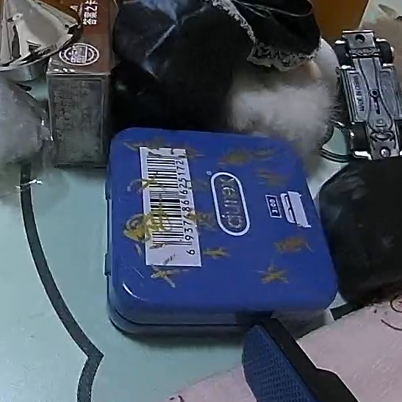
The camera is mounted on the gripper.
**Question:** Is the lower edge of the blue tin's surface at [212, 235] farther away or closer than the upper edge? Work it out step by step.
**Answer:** Normal (right, down, forward): [0.24, -0.60, -0.76]
Result: Closer

